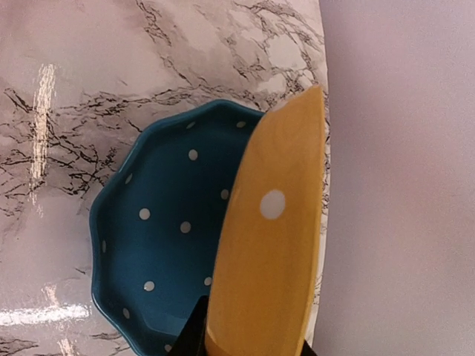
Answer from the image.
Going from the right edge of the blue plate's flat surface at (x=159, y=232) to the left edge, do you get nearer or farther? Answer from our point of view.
nearer

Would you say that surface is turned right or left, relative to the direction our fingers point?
right

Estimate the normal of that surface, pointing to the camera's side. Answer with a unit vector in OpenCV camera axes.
[0.60, 0.03, -0.80]

